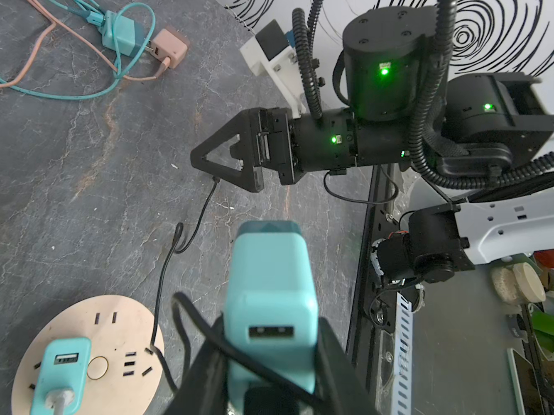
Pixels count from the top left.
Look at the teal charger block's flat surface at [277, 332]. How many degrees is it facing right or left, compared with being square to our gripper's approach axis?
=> 1° right
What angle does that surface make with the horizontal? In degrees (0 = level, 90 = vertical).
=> 47°
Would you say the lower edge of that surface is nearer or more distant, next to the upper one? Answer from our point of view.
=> more distant
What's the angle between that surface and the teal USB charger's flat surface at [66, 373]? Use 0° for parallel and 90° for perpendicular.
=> 49°
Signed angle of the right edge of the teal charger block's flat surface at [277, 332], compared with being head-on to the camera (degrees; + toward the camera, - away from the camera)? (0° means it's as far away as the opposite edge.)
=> -4
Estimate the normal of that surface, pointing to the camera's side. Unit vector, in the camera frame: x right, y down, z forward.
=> [0.05, 0.26, -0.96]
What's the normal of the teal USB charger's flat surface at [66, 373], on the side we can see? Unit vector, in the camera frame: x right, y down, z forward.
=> [0.55, -0.37, -0.75]
